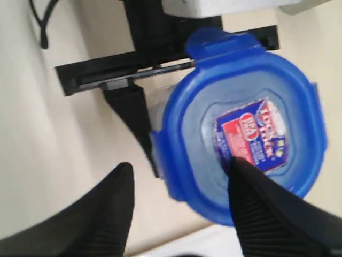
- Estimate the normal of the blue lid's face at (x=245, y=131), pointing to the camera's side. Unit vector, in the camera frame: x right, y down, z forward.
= (0.32, 0.09, -0.94)
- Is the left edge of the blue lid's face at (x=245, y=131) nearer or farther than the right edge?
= nearer
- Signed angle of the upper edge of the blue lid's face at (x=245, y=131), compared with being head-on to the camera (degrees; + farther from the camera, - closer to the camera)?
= -7
